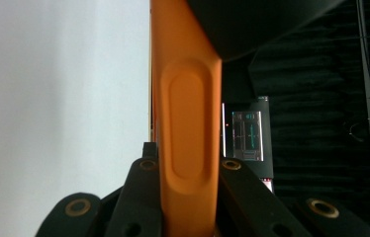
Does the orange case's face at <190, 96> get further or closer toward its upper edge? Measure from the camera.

Closer

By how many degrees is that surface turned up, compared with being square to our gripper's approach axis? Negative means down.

-1

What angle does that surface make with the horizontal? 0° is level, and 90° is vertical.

81 degrees

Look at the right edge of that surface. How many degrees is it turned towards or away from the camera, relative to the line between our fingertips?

3 degrees towards the camera

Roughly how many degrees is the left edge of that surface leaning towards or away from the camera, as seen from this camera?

5 degrees towards the camera

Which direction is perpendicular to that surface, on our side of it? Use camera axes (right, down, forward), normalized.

(0.06, 0.33, -0.94)

